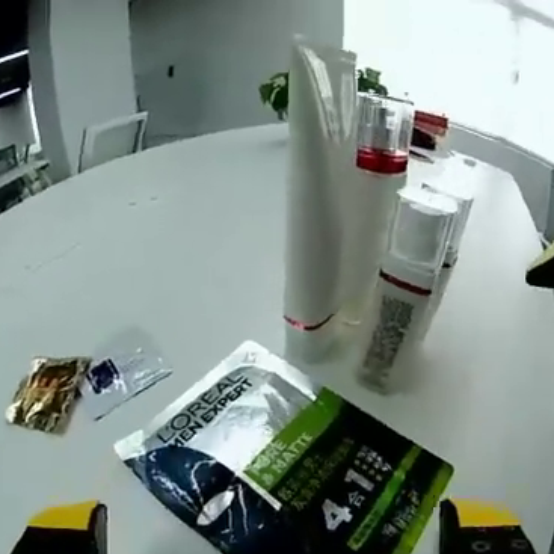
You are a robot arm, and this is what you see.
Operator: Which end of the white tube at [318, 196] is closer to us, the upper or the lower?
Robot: upper
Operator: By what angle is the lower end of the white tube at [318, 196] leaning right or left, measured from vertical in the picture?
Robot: 3 deg left
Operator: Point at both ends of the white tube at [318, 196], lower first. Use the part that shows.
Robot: [307, 360] and [321, 39]
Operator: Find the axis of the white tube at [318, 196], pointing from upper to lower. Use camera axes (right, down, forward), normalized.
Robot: (0.02, 0.82, 0.57)
